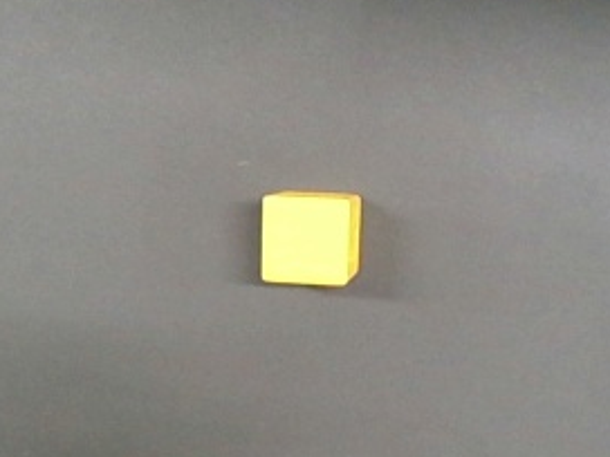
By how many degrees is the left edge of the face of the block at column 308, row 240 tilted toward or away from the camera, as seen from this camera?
away by 6°

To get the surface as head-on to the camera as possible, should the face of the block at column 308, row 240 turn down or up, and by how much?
turn it up by 5°

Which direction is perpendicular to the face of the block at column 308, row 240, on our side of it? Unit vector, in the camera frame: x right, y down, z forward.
(-0.11, 0.06, -0.99)

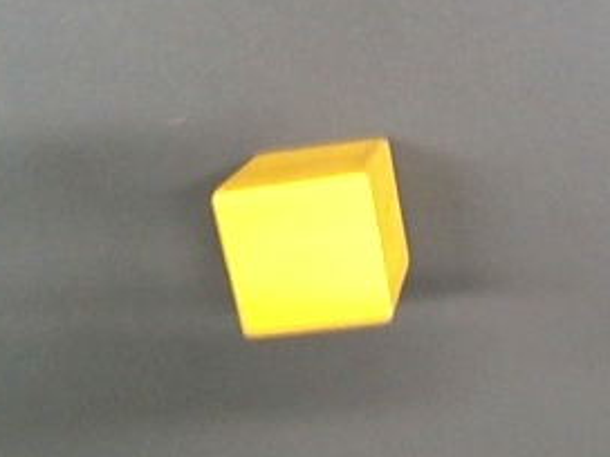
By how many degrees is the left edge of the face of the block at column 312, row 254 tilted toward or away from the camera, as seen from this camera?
away by 6°

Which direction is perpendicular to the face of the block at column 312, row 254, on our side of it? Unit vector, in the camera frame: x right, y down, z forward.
(-0.11, 0.32, -0.94)

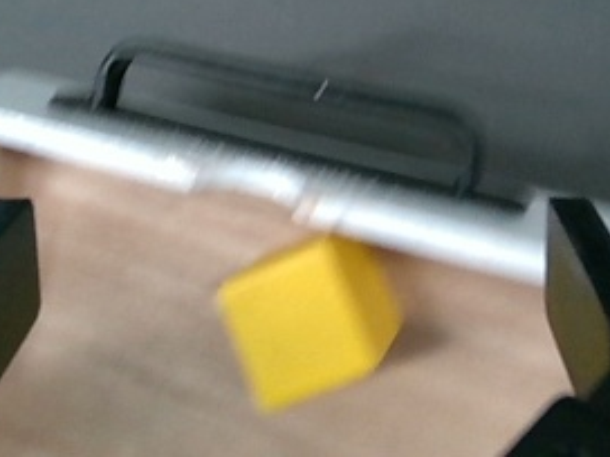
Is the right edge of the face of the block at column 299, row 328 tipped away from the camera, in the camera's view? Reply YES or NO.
NO

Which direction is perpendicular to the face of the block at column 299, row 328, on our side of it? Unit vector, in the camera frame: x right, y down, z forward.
(-0.33, 0.29, -0.90)

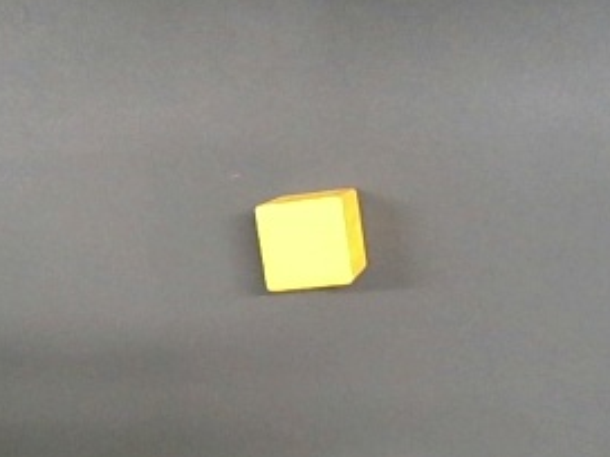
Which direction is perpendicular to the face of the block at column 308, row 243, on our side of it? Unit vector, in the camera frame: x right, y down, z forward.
(-0.17, 0.10, -0.98)

